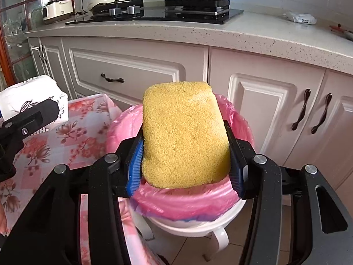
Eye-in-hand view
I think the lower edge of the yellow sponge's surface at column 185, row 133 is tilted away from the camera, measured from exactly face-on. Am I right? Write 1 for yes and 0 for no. 0
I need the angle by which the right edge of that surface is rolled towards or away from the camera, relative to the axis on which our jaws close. Towards by 1°.
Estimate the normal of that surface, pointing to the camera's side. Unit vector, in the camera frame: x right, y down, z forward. [-0.06, -0.34, -0.94]
